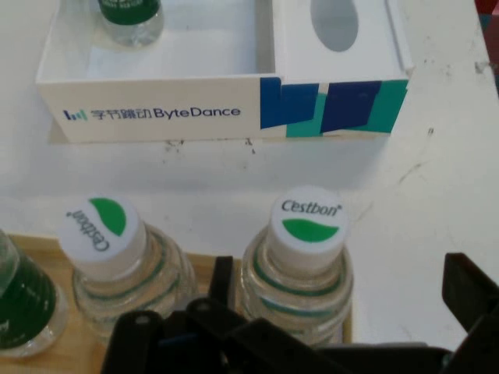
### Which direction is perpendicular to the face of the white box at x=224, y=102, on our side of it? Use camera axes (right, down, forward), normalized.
(0.00, 0.86, -0.51)

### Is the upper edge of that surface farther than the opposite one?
No

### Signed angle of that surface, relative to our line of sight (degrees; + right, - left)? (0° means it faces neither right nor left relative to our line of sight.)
-2

